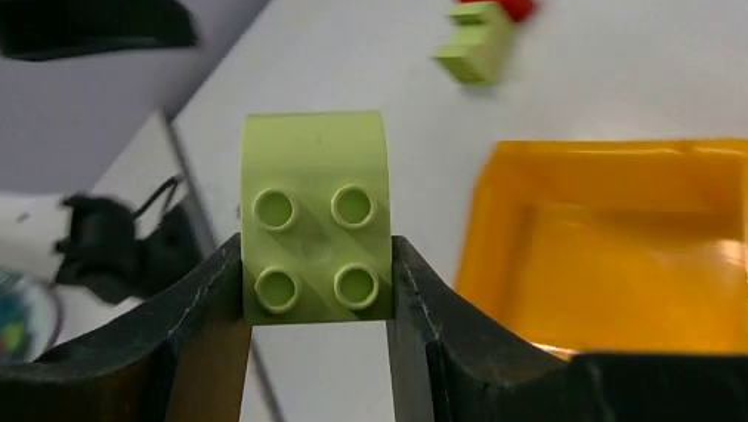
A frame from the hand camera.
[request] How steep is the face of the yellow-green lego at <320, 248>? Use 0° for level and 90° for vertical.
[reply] 47 degrees
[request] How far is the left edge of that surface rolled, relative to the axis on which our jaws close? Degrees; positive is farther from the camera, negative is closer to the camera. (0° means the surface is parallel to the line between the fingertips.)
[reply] -4
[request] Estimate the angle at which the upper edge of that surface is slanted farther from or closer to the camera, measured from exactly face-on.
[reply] 0 degrees
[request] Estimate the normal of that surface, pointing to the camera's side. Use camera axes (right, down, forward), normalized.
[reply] [0.10, -0.07, -0.99]
